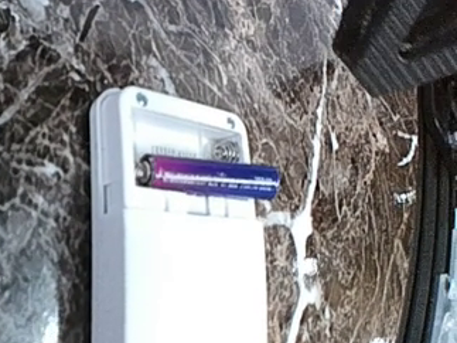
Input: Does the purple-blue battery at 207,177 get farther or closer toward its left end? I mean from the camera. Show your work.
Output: Ends: left 136,169; right 279,186
Axis, right to left (right, down, forward): (-0.84, -0.11, -0.53)
Result: closer
